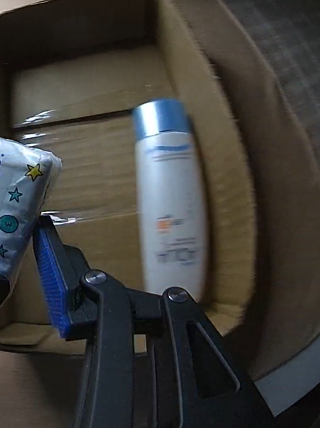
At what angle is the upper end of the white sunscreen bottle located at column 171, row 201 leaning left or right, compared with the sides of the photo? 5° left
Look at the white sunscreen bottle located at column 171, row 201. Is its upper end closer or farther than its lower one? Farther
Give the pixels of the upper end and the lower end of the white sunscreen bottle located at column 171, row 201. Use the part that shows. column 155, row 100 and column 171, row 303
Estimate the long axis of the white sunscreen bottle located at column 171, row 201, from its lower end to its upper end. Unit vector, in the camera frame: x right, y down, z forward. x=-0.09, y=-0.98, z=0.17
